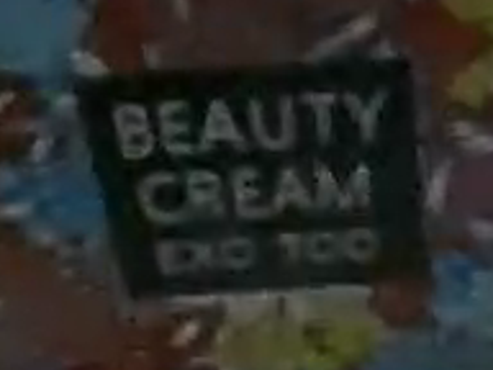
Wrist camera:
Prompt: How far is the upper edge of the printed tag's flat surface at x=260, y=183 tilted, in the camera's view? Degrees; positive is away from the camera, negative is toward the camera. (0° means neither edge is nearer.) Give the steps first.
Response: Normal (right, down, forward): [-0.04, 0.70, -0.71]
Result: -45

